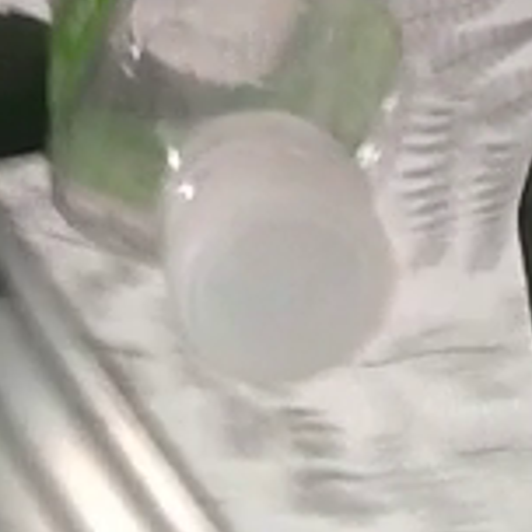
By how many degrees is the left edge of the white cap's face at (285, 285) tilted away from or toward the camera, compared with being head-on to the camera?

Toward the camera by 6 degrees

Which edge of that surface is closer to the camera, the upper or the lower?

The upper edge

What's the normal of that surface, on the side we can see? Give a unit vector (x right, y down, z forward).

[0.08, 0.51, -0.86]

